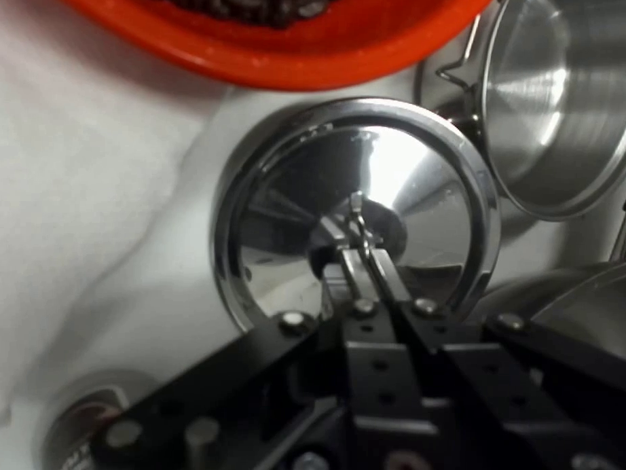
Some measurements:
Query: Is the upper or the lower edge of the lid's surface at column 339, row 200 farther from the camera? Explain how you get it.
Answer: Normal (right, down, forward): x=0.28, y=0.27, z=-0.92
Result: the lower edge
